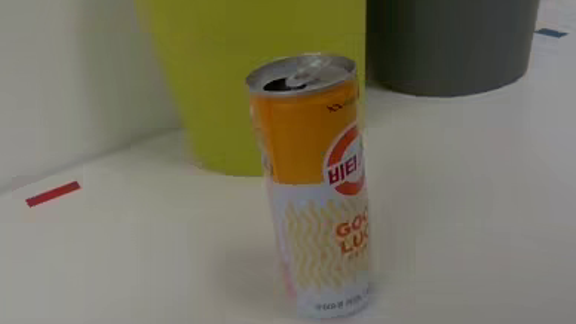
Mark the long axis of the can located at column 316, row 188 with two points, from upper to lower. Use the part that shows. column 296, row 55 and column 335, row 317
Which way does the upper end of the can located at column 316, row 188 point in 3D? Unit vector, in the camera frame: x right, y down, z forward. (-0.16, -0.89, -0.44)
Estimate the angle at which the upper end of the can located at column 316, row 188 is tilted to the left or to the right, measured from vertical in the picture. 9° left
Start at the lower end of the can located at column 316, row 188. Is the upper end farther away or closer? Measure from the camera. Closer
